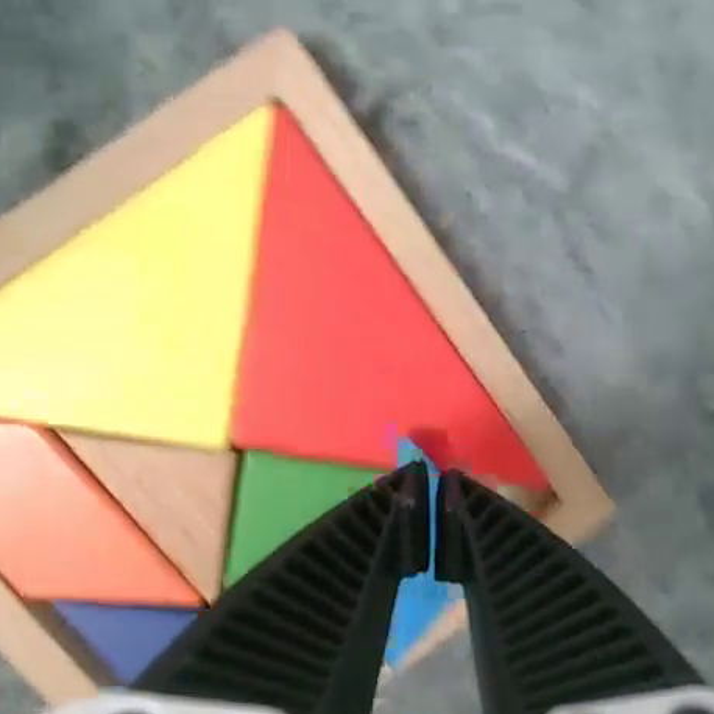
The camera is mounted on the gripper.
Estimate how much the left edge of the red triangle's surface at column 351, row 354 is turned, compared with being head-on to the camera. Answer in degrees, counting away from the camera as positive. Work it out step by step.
Normal (right, down, forward): [-0.01, 0.04, -1.00]
Result: 1
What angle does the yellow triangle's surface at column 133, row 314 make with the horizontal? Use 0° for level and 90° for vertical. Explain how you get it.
Normal (right, down, forward): [0.01, 0.04, -1.00]
Up: [-0.04, 0.10, -0.99]
Result: 4 degrees.
